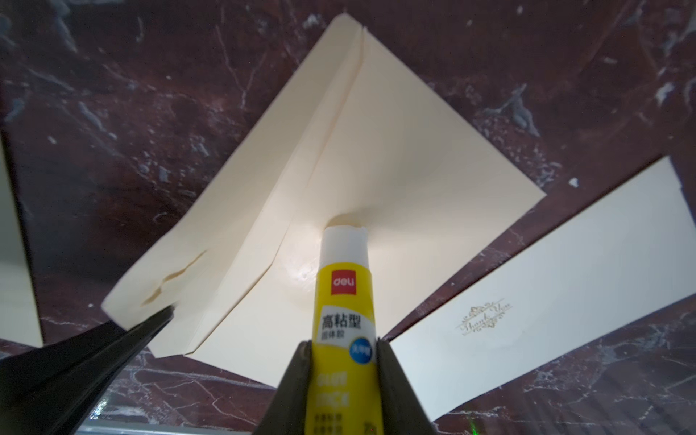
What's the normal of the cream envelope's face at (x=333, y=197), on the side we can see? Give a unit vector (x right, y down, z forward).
x=0.03, y=0.53, z=-0.85
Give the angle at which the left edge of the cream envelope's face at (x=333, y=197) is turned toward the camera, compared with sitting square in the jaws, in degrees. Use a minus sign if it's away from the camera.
1
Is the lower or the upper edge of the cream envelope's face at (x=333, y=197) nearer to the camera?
The upper edge
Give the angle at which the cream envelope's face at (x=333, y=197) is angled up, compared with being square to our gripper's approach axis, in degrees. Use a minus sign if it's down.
-4
